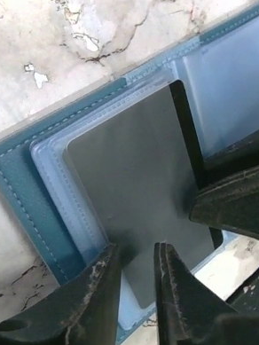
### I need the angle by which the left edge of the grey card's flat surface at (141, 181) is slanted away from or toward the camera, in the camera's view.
Toward by 34 degrees.

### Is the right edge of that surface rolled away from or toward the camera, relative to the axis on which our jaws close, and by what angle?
Away by 36 degrees.

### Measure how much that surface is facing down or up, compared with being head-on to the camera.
Down by 11 degrees.

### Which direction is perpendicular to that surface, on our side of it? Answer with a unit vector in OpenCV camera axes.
[0.53, 0.14, -0.84]

